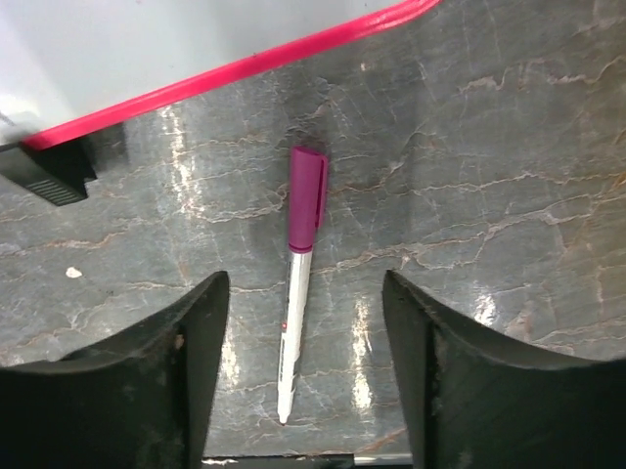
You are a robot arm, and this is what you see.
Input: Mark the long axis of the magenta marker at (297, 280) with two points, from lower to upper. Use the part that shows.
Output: (282, 423) and (312, 148)
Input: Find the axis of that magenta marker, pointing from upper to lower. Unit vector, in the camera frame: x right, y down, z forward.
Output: (-0.11, 0.86, 0.50)
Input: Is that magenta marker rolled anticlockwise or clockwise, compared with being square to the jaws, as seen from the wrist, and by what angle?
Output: 7 degrees clockwise
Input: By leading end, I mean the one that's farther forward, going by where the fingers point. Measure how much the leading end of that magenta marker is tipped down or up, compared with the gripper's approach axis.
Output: 70 degrees up
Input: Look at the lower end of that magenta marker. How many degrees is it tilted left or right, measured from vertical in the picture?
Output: 6 degrees left
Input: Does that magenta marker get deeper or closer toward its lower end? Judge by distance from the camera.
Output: deeper
